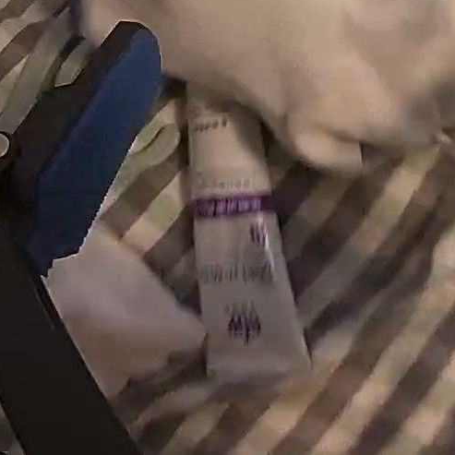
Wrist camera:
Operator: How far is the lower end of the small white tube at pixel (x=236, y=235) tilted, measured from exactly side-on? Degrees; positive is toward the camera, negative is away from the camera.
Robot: 3
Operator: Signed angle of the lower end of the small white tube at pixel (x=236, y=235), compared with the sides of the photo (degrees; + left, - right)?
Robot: -8
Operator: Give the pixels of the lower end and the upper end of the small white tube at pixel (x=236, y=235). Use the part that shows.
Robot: (x=262, y=379) and (x=219, y=86)
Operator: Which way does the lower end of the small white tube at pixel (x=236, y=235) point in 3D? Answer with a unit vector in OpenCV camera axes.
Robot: [0.10, 0.99, -0.07]
